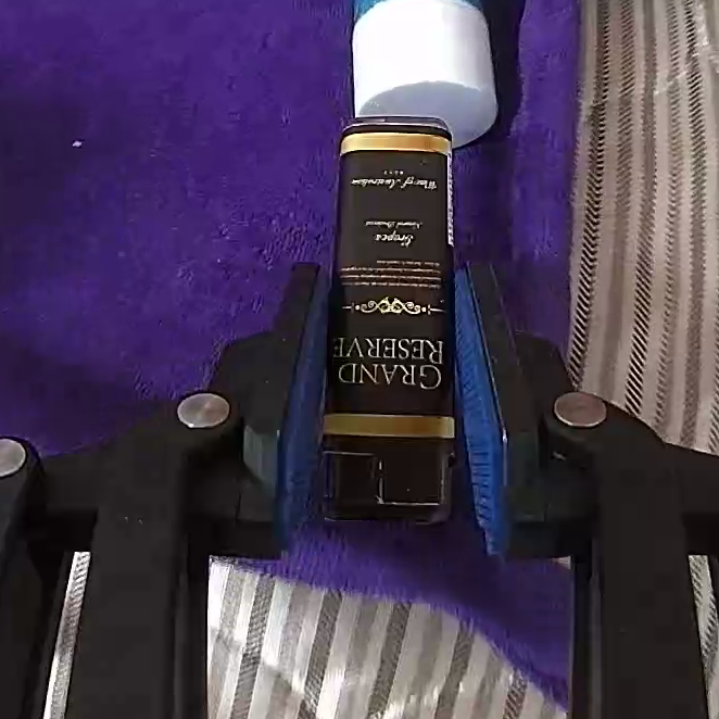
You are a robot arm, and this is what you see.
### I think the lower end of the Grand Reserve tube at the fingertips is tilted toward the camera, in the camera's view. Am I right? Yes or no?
Yes.

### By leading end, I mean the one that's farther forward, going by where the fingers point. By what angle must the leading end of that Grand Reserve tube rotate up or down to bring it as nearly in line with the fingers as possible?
Turn it down by 45 deg.

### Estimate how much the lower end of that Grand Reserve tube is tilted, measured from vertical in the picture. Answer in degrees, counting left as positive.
1

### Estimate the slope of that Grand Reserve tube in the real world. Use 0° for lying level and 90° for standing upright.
1 deg.

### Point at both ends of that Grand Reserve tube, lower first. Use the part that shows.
(388, 521) and (397, 119)

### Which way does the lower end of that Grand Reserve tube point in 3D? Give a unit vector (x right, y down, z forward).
(-0.04, 0.99, -0.15)

